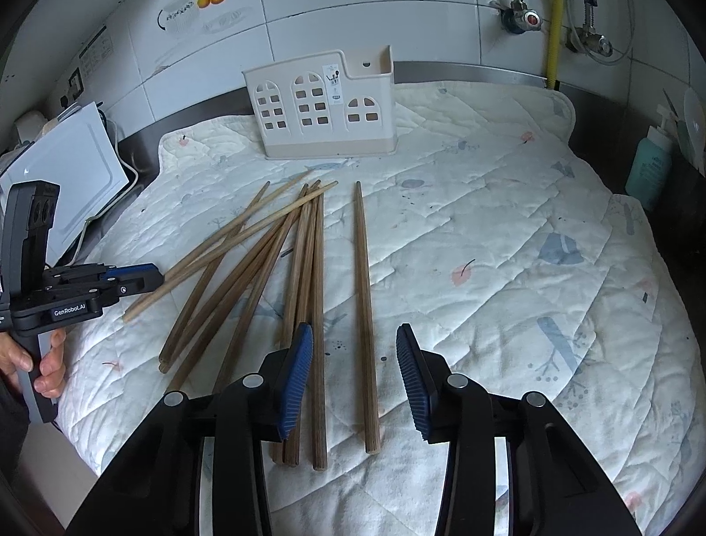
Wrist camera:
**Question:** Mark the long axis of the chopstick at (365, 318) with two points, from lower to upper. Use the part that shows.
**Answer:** (372, 453) and (356, 181)

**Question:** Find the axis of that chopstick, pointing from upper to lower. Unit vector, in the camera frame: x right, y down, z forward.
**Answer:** [0.02, 0.72, -0.69]

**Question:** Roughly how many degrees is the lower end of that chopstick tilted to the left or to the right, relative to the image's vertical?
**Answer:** 3° right

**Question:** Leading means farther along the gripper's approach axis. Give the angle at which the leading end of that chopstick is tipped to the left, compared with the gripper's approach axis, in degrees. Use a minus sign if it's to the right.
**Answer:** 1

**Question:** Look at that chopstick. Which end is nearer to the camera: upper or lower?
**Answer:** lower

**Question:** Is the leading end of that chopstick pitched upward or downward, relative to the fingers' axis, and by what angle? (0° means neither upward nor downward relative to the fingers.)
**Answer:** 30° up

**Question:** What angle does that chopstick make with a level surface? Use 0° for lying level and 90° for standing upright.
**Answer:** 1°

